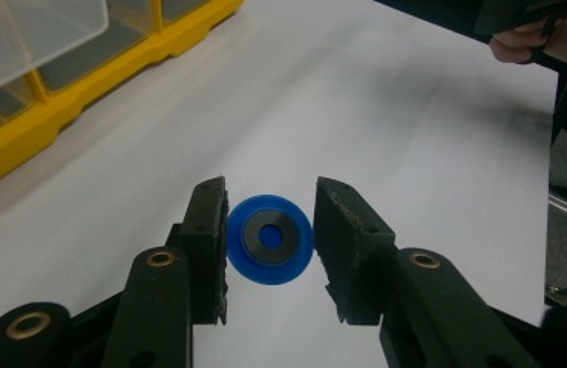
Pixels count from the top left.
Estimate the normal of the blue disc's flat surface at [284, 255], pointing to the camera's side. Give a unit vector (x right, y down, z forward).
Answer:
(0.18, -0.30, -0.94)
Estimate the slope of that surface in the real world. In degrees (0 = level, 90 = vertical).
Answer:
18°.
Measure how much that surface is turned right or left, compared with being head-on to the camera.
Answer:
Right by 11°.
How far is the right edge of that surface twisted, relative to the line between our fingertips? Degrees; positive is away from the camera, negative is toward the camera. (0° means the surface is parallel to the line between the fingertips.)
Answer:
4
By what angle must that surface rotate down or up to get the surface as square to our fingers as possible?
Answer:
Turn it down by 35°.
